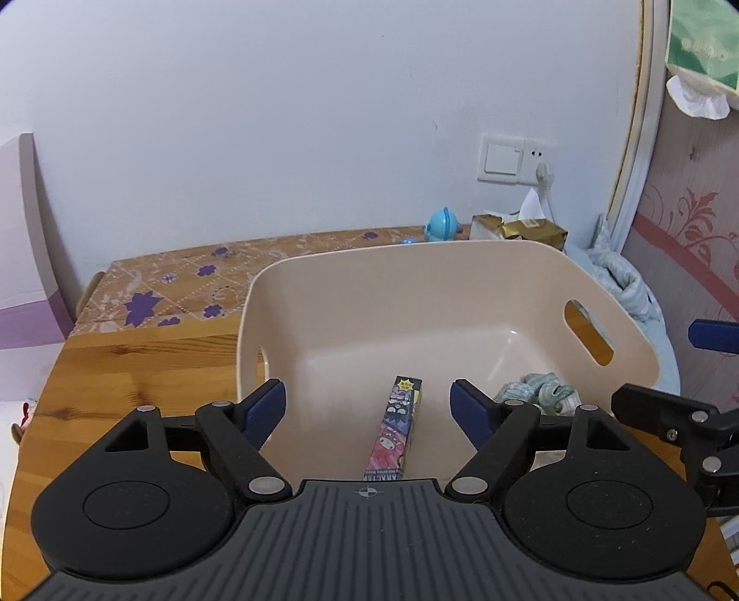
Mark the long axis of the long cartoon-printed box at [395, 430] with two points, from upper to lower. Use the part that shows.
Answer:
[408, 376] and [380, 484]
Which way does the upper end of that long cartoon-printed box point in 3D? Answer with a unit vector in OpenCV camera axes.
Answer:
x=0.26, y=-0.60, z=0.75
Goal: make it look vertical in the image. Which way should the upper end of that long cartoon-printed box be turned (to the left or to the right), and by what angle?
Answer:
Turn it left by 15 deg.
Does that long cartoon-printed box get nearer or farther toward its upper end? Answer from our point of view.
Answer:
Farther.
